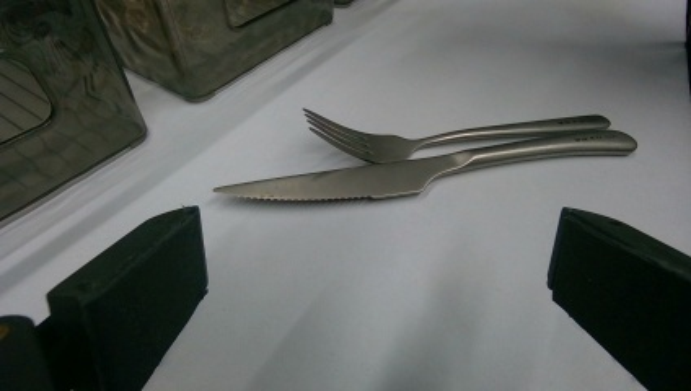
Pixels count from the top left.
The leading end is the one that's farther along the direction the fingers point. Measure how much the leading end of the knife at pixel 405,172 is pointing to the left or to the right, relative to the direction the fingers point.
75° to the right.

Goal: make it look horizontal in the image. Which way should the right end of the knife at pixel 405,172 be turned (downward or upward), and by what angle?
Turn it 9° downward.

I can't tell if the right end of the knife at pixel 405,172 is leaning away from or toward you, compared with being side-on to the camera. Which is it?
Away from me.

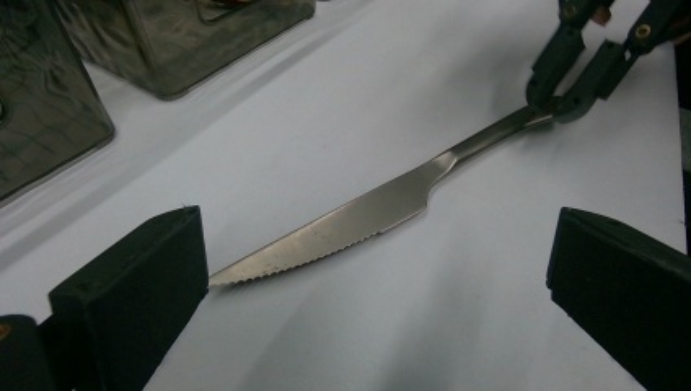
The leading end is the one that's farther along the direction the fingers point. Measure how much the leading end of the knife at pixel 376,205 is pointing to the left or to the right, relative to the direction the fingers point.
58° to the right.

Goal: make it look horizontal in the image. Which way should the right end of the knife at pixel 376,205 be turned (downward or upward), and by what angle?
Turn it 30° downward.

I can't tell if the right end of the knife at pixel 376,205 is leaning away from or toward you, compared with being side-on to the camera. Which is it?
Away from me.

